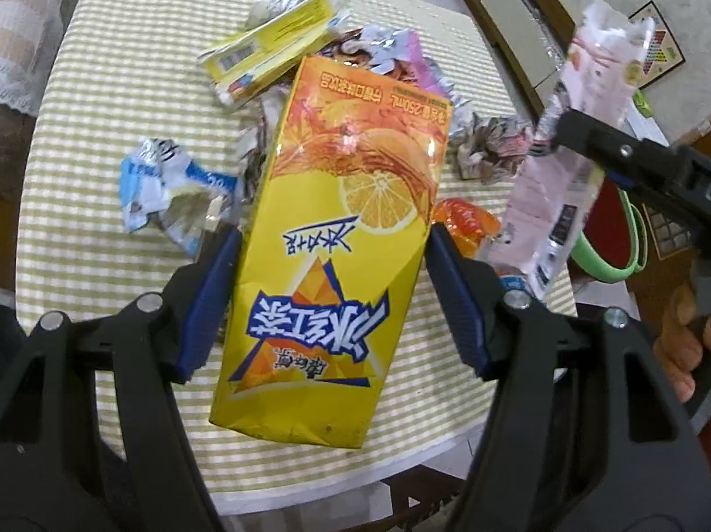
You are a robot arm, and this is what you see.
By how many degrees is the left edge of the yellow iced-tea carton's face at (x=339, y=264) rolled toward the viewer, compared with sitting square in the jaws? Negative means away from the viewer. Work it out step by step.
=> Normal (right, down, forward): x=0.19, y=0.09, z=-0.98
Line between the fingertips: x=1.00, y=-0.01, z=0.07
Result: 7
